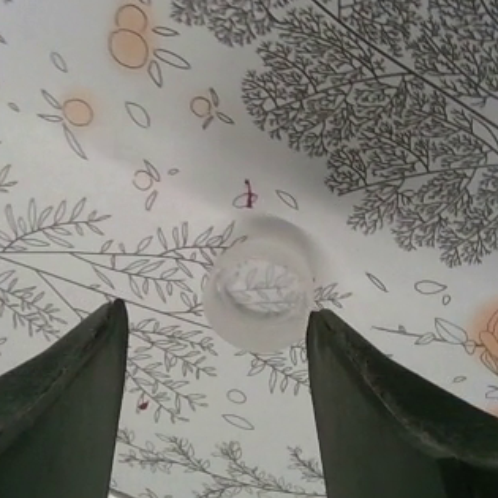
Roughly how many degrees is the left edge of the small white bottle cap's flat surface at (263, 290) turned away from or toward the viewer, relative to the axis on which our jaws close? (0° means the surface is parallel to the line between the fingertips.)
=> away by 9 degrees
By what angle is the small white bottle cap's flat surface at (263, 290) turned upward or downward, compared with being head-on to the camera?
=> down by 31 degrees
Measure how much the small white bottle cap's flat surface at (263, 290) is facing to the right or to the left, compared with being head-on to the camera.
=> left by 8 degrees
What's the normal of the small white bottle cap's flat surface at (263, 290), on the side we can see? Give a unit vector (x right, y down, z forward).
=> (-0.13, 0.46, -0.88)
